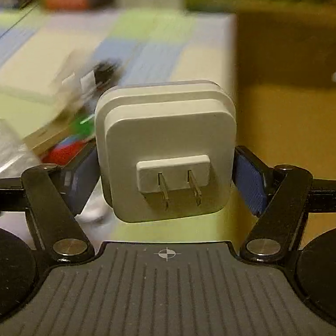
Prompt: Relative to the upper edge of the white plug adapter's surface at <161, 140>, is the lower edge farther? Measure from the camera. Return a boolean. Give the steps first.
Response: Normal (right, down, forward): x=0.09, y=0.46, z=-0.88
Result: True

